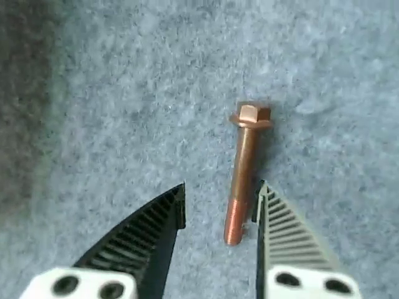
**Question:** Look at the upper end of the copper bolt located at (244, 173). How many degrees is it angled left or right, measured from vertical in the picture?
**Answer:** Right by 9 degrees.

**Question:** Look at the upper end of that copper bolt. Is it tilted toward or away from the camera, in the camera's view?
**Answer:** Toward the camera.

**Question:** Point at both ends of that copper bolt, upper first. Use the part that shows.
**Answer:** (255, 102) and (233, 245)

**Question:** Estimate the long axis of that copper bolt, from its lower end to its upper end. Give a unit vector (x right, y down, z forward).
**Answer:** (0.08, -0.93, -0.36)

